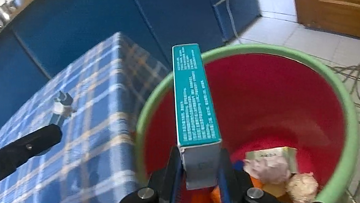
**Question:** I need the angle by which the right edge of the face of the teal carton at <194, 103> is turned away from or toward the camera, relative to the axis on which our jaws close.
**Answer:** toward the camera by 3°

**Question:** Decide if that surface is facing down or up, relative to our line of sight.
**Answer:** up

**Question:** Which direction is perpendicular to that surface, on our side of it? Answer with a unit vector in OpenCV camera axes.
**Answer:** (-0.11, -0.72, -0.69)

